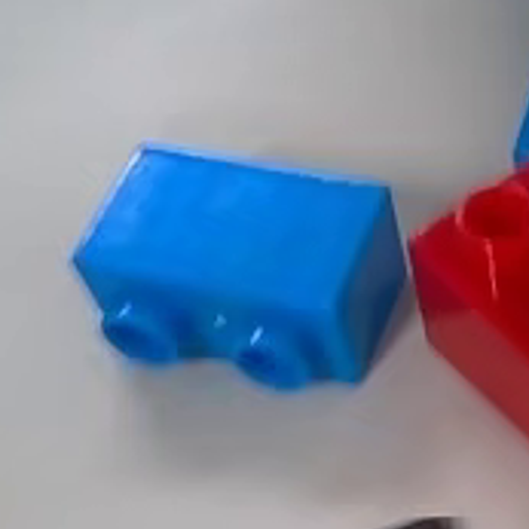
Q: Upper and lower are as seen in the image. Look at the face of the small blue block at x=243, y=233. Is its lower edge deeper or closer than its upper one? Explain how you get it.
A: Normal (right, down, forward): (-0.21, -0.59, -0.78)
Result: Closer
